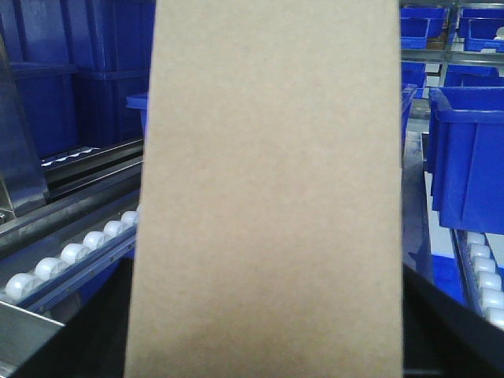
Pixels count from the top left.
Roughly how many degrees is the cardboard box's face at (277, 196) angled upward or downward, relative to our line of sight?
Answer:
up by 1°
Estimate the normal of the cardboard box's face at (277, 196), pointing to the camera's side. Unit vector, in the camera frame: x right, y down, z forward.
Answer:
x=-0.04, y=-0.03, z=-1.00
